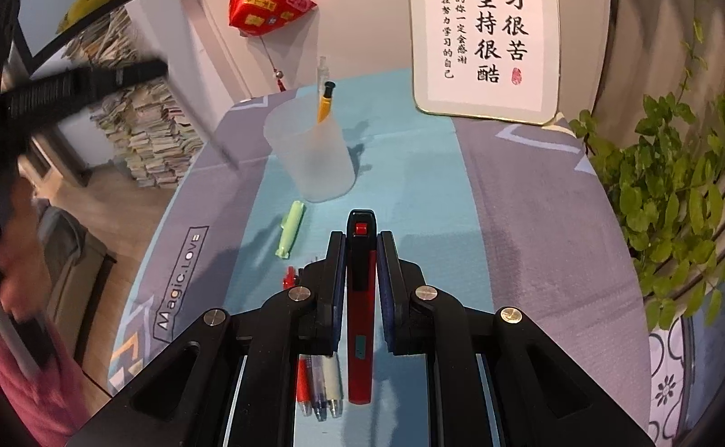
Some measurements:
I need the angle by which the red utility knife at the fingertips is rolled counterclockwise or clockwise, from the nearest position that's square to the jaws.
0°
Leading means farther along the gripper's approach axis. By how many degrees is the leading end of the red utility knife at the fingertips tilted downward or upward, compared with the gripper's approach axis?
up by 72°
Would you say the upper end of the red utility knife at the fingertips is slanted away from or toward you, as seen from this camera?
toward
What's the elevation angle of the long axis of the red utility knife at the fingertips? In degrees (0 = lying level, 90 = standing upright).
40°
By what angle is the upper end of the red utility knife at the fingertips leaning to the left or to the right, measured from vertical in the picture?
right by 1°
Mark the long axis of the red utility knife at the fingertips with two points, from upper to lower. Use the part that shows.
(362, 209) and (360, 404)
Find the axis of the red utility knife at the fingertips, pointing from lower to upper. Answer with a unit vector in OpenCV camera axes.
(0.01, -0.99, -0.14)
